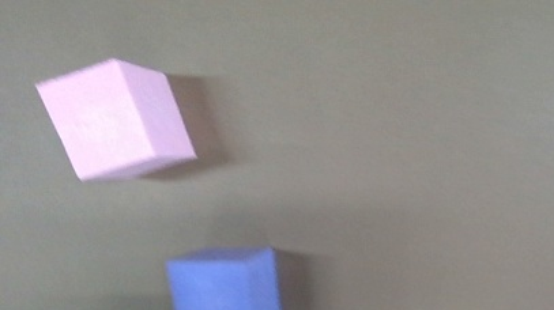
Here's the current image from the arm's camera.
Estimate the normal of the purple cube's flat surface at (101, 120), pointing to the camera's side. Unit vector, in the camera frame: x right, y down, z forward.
[-0.34, 0.07, -0.94]
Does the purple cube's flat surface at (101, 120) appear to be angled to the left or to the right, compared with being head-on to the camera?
Left
